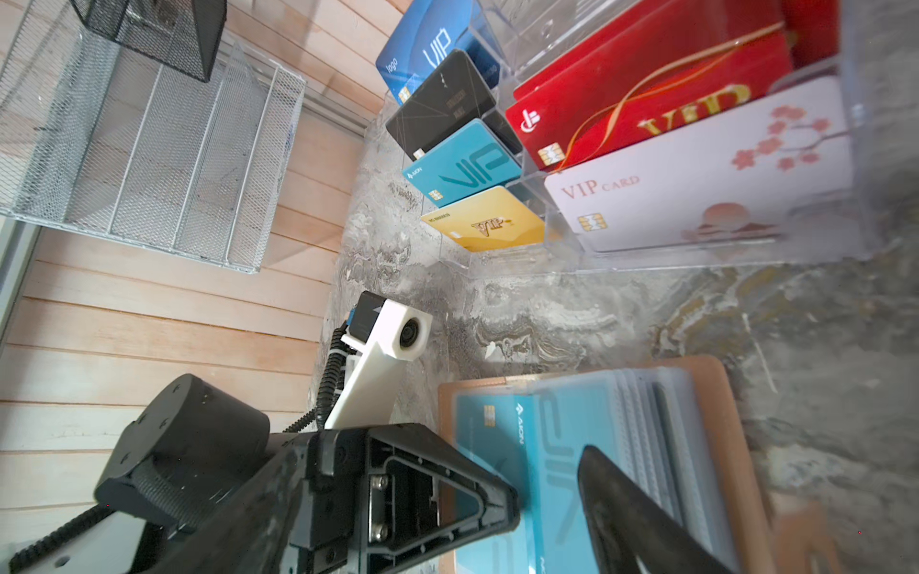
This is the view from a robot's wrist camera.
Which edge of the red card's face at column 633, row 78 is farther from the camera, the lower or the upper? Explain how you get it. Normal (right, down, forward): x=-0.53, y=0.76, z=-0.38
Result: lower
